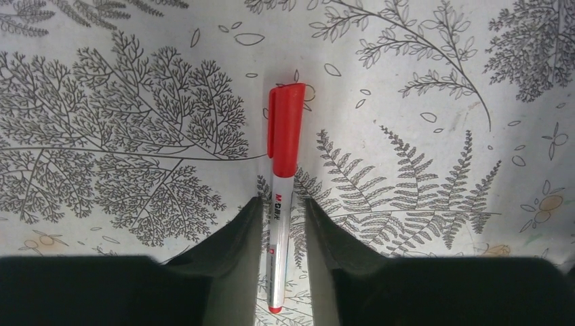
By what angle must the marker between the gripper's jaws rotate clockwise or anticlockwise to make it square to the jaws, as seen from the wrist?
Turn it 4 degrees anticlockwise.
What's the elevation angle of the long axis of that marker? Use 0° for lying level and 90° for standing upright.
0 degrees.
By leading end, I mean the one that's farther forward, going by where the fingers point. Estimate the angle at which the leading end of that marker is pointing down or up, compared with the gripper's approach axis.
69 degrees up.
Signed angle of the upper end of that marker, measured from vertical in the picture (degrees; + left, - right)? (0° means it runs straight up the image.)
-4
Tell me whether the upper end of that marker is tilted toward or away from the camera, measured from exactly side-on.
Toward.
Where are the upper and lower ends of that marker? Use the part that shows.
<288, 82> and <274, 313>
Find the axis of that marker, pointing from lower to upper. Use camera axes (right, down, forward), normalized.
[0.06, -0.88, -0.47]
